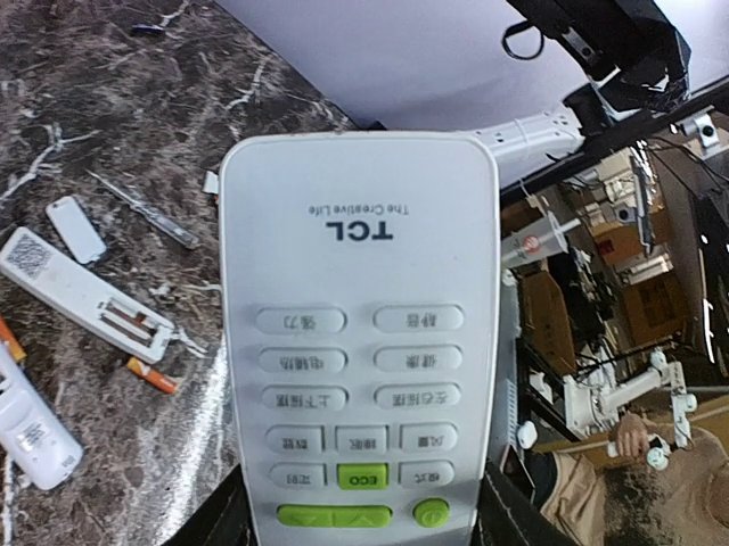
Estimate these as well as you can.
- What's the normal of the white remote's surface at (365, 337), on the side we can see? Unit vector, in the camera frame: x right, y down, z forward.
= [0.01, 0.09, -1.00]
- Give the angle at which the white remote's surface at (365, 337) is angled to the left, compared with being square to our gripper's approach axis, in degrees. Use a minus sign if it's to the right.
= 0
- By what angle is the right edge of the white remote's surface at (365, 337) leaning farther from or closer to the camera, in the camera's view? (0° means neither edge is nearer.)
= 1 deg farther from the camera
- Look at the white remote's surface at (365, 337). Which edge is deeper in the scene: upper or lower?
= The lower edge
